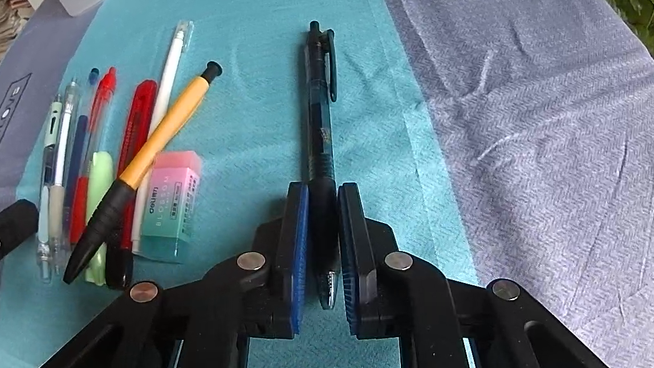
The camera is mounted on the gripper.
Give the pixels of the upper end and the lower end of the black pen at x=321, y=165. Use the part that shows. x=317, y=21 and x=325, y=308
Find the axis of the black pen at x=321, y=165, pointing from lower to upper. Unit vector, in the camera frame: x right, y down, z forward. (-0.03, -0.90, 0.43)
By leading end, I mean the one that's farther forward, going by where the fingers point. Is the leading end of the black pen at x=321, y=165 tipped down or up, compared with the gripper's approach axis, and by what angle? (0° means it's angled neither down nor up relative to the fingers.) 36 degrees up
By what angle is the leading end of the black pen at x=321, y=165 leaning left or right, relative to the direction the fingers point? 2 degrees left
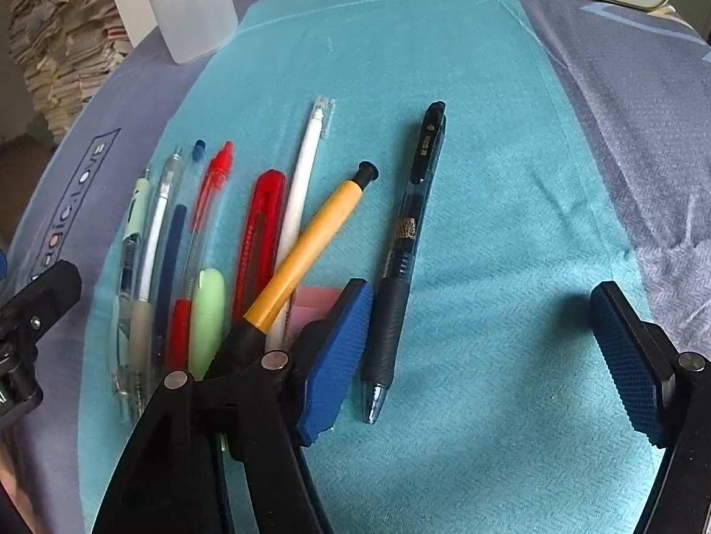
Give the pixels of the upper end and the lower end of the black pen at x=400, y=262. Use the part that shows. x=441, y=101 and x=367, y=423
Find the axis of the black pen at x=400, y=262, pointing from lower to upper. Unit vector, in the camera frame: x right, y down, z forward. (0.27, -0.88, 0.40)
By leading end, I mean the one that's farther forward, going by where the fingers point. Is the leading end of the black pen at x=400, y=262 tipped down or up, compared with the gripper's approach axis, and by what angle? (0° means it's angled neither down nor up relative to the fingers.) 35 degrees up
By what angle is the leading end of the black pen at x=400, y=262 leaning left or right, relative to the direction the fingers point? 6 degrees right
